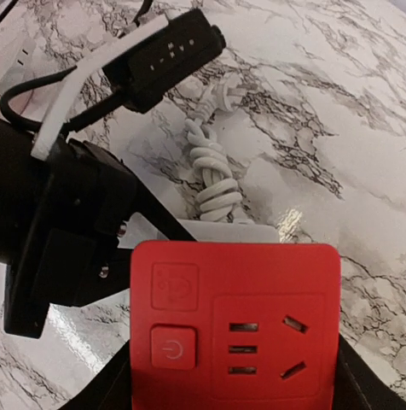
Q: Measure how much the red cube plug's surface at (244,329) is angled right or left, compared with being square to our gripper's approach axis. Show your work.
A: Normal (right, down, forward): [-0.06, -0.17, -0.98]
Fingers: [0.05, -0.44, 0.89]
Result: 0°
